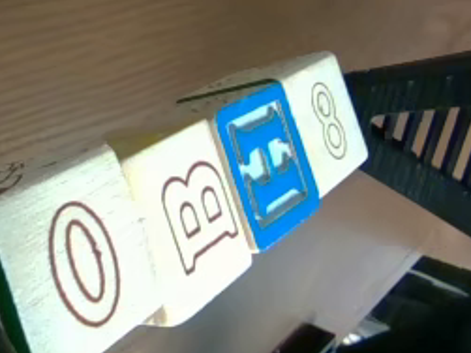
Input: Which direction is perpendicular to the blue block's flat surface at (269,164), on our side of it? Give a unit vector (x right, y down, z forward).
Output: x=0.83, y=-0.11, z=-0.55
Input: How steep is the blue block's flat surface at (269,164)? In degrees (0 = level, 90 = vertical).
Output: 22°.
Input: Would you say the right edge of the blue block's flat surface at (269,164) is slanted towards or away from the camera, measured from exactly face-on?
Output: Away.
